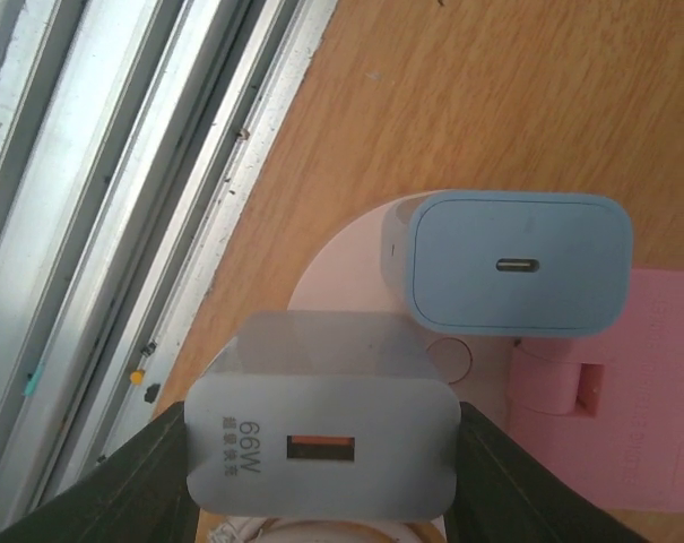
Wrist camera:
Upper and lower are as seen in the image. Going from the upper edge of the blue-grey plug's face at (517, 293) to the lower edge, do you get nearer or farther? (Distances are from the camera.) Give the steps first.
Normal (right, down, forward): [0.04, 0.18, -0.98]
Result: farther
